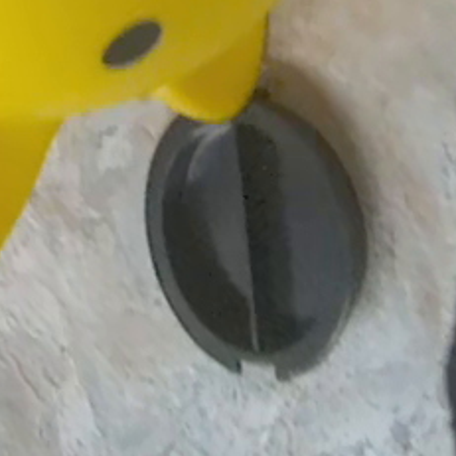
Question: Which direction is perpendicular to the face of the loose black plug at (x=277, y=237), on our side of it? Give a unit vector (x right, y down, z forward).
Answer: (-0.48, 0.24, -0.84)

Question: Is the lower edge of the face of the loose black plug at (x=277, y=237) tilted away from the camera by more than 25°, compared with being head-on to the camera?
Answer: no

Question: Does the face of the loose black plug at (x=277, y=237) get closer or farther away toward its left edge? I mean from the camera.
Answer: farther away

